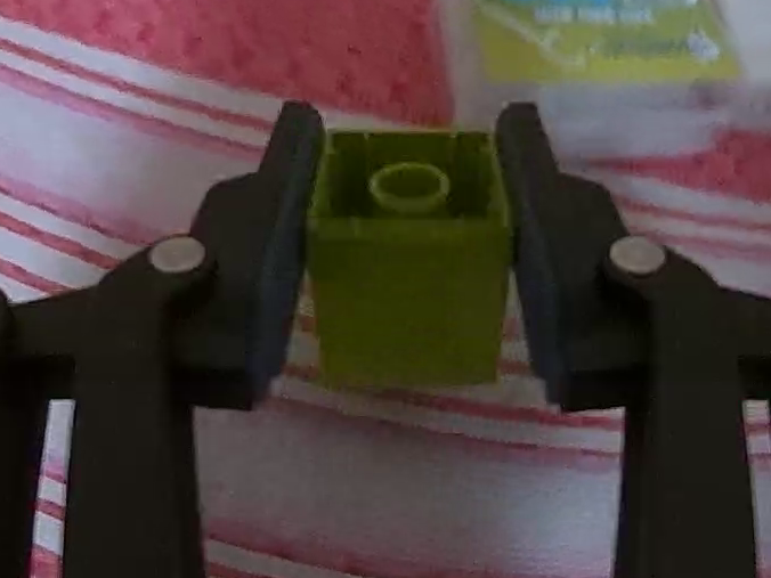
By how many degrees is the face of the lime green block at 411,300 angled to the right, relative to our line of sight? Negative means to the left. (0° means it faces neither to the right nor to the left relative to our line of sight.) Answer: -1
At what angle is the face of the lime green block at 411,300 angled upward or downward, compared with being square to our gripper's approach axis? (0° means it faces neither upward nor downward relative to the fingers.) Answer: 4 degrees downward
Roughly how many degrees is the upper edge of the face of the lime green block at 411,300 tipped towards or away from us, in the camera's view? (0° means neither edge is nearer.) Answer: 49 degrees towards us
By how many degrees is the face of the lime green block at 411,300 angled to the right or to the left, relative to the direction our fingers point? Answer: 2 degrees to the left
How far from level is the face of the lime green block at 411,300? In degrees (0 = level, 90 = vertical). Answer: 68 degrees
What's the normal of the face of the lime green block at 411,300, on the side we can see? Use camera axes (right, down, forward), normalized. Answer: (-0.04, 0.74, -0.67)
